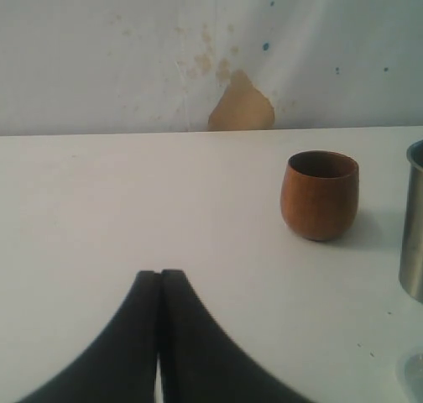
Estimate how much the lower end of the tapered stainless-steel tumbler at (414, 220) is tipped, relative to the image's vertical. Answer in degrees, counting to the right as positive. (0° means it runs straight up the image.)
-3
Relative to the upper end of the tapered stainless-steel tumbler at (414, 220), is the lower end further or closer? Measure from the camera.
further
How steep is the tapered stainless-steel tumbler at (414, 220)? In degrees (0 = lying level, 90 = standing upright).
81°
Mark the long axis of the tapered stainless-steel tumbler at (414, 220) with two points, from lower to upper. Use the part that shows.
(409, 300) and (418, 140)
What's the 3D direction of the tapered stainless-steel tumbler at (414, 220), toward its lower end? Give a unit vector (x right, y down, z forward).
x=0.12, y=0.91, z=0.40
